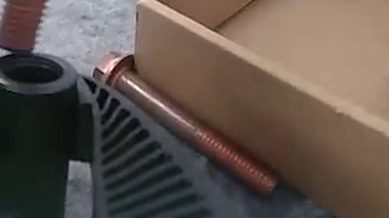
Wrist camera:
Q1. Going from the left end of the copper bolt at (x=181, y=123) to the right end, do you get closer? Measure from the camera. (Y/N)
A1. Y

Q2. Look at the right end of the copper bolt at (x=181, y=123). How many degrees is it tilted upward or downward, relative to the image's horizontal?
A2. 37° down

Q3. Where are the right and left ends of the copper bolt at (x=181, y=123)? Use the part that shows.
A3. (x=272, y=191) and (x=99, y=62)

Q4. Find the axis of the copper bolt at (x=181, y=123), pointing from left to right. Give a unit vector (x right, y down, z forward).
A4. x=0.78, y=0.55, z=-0.29

